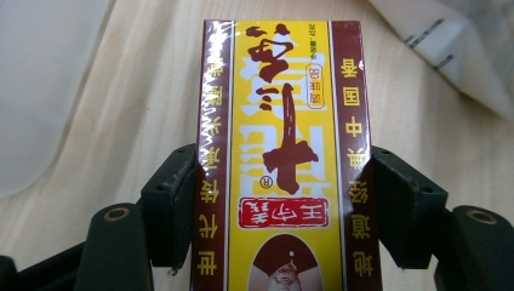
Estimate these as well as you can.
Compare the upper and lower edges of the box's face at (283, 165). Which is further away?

Upper

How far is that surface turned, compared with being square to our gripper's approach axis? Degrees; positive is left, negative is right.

1

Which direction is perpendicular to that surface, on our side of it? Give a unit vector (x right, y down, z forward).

[-0.01, -0.22, -0.98]

